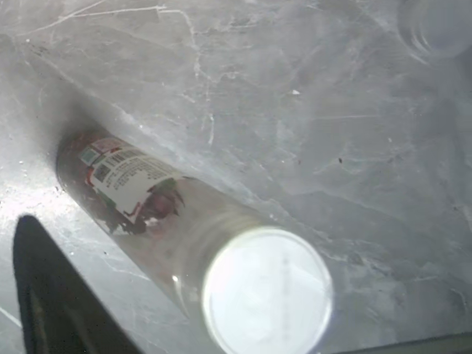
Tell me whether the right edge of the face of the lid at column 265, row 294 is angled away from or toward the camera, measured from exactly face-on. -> Away
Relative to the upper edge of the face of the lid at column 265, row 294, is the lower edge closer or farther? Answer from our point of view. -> Farther
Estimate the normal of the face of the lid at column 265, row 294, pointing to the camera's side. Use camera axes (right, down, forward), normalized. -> [0.63, 0.31, -0.71]
